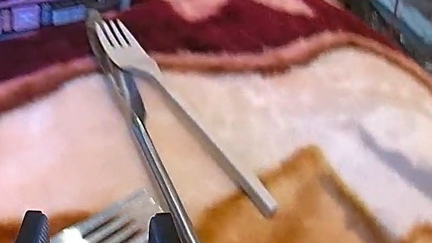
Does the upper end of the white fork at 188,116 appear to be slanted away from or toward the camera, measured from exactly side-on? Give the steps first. Ends: upper 98,21; lower 274,214
Axis, lower to upper (right, down, forward): (-0.60, -0.63, 0.49)
Result: Away.
